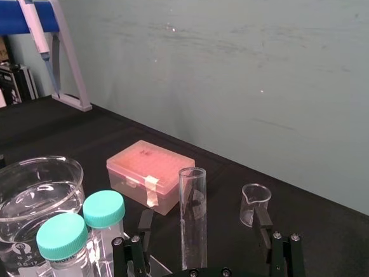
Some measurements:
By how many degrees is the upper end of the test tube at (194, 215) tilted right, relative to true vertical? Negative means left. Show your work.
Ends: upper (192, 167); lower (195, 269)
Axis, lower to upper (right, down, forward): [-0.04, -0.97, -0.24]
Up: [0.01, -0.86, -0.51]
Result: -4

